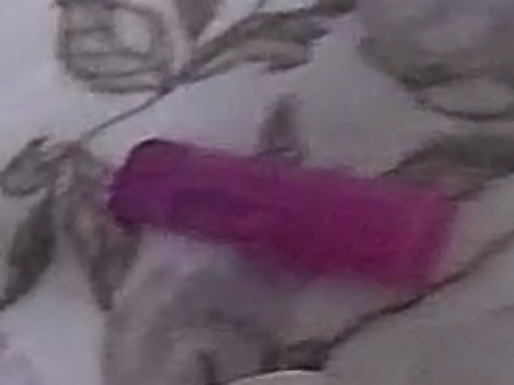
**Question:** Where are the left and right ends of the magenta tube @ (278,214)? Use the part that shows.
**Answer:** (110,172) and (447,256)

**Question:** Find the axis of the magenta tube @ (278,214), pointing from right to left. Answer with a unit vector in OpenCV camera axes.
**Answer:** x=-0.80, y=-0.19, z=0.57

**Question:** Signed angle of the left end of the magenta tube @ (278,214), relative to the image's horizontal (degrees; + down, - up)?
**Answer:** -14

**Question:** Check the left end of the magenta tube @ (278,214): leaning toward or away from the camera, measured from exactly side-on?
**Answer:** Away from the camera

